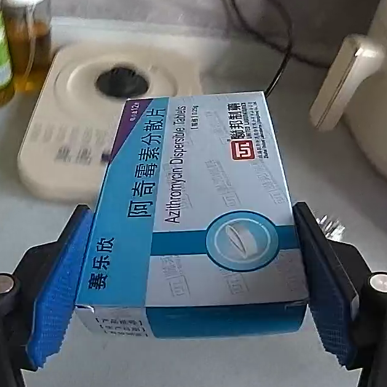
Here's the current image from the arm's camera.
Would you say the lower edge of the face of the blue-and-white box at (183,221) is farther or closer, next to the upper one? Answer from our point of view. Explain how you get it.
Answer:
Normal (right, down, forward): (-0.07, -0.65, -0.75)
Result: Closer
